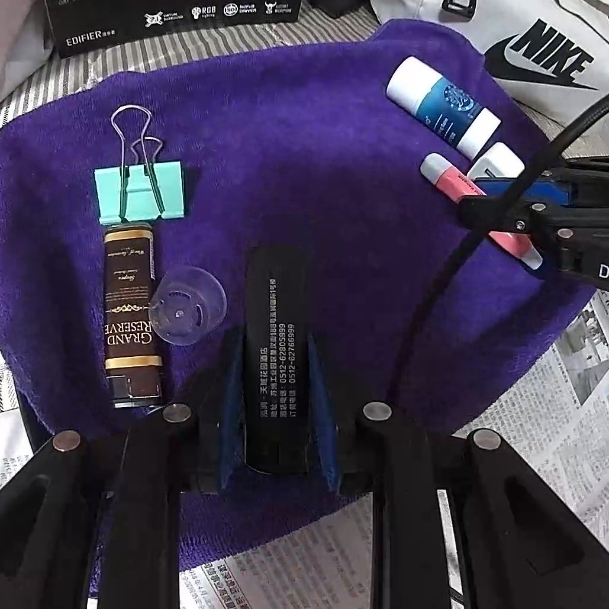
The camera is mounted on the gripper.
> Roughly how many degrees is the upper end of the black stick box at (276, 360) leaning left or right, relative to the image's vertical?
Left by 1°
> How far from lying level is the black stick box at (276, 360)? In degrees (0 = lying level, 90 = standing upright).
0°
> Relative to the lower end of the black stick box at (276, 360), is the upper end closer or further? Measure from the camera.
Further
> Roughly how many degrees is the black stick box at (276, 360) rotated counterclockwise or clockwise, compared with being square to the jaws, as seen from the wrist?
Counterclockwise by 1°
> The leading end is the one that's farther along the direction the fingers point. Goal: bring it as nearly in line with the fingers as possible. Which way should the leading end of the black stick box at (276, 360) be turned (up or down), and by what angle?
Turn it down by 49°
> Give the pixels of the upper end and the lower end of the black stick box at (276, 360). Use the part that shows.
(274, 244) and (277, 475)
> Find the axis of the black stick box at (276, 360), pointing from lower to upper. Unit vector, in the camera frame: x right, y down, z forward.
[-0.04, -0.96, 0.29]
